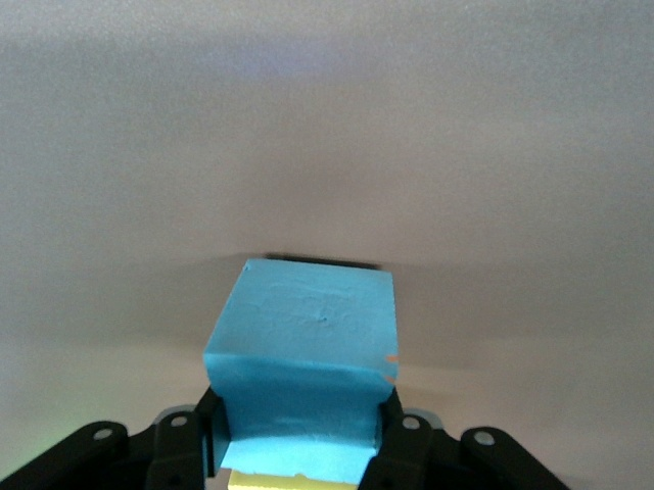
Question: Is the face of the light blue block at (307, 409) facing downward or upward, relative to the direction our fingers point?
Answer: down

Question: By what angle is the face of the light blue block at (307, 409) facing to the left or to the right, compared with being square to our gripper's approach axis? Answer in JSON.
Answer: {"direction": "left", "degrees": 3}

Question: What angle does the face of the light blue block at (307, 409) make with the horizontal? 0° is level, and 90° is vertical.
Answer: 5°

